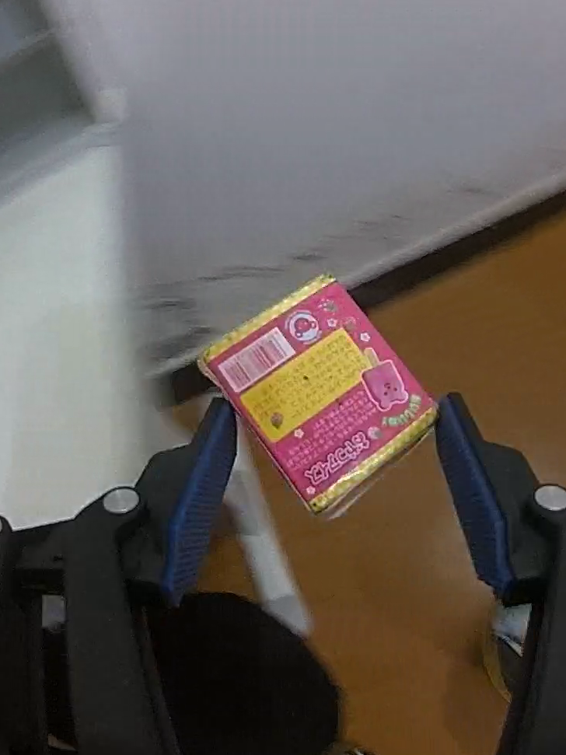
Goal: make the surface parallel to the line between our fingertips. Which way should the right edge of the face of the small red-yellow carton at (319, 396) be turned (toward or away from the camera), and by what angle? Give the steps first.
Normal (right, down, forward): (0.09, -0.27, -0.96)
Line between the fingertips: (0.99, 0.01, -0.11)
Result: turn it 11 degrees toward the camera
